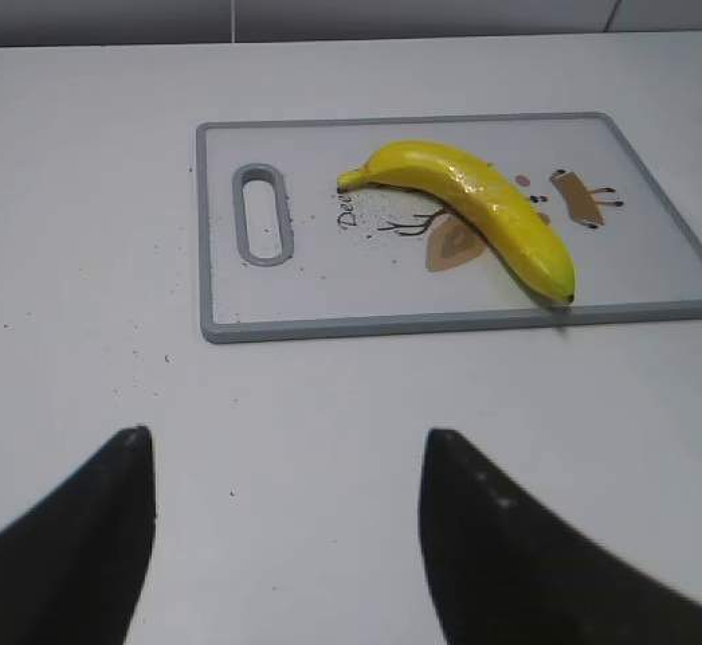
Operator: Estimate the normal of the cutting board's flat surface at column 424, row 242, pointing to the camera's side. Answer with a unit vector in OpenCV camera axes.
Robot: (0.13, -0.62, -0.77)
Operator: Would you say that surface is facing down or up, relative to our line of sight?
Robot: up
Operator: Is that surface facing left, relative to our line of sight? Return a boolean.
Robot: false
